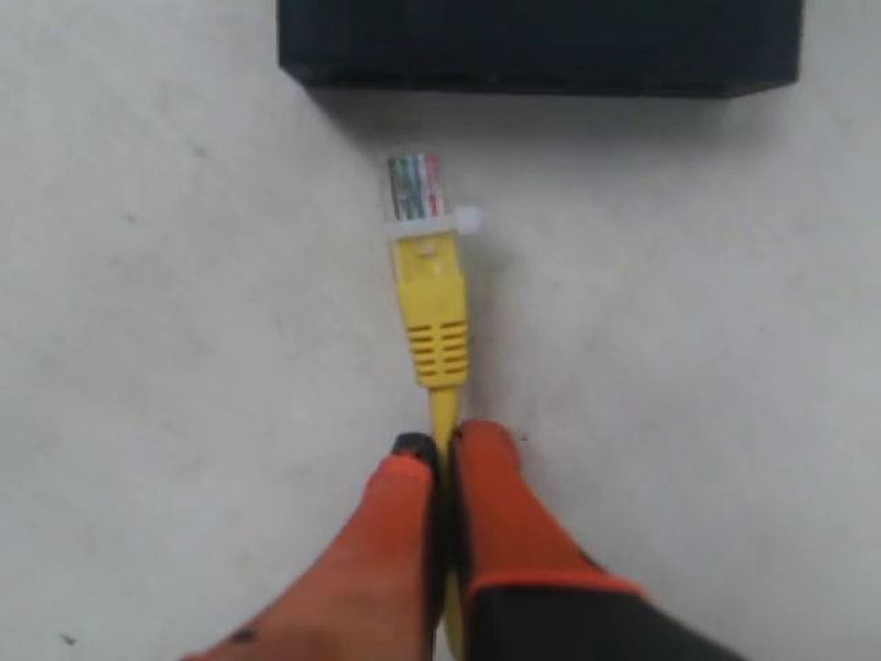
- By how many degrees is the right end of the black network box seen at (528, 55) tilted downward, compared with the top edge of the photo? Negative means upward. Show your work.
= Ends: right (801, 56); left (279, 52)
Result: 0
